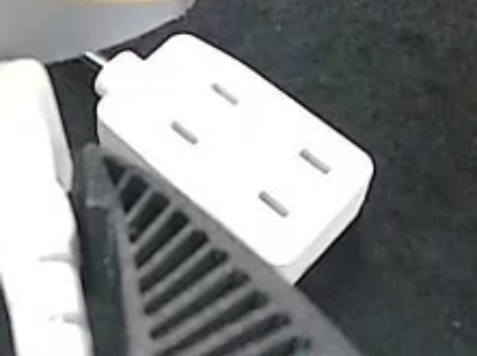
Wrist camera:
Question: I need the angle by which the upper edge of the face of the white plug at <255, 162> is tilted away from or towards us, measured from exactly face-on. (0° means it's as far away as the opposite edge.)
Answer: 26° away.

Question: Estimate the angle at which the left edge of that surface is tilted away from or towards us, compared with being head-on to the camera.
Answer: 6° towards.

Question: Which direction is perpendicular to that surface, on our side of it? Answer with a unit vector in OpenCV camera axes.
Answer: (0.08, -0.43, -0.90)

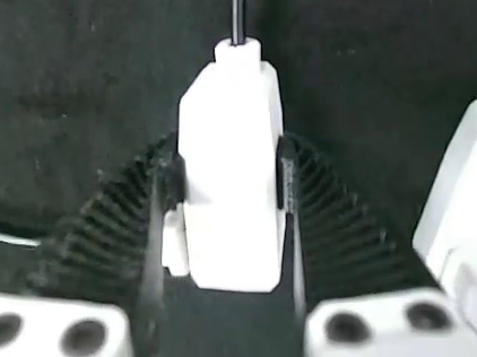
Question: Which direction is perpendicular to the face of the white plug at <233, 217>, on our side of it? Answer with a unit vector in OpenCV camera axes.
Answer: (-0.14, 0.50, -0.85)

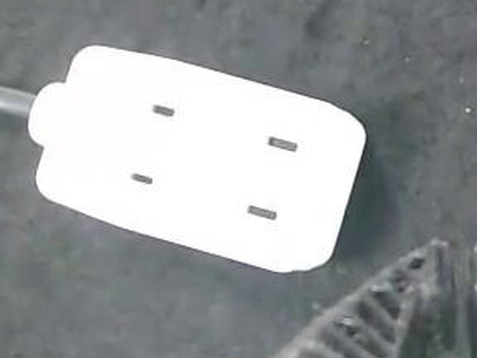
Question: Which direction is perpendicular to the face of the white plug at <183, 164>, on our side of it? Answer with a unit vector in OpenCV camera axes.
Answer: (-0.34, -0.06, -0.94)

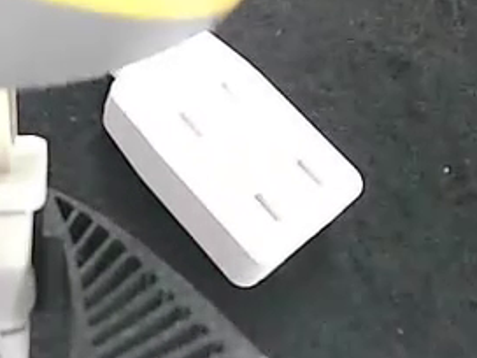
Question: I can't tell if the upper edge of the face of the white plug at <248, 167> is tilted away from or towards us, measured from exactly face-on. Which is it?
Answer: Away.

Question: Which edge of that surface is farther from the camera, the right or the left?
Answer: Right.

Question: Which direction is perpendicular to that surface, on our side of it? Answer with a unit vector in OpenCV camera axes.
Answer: (0.28, -0.32, -0.91)

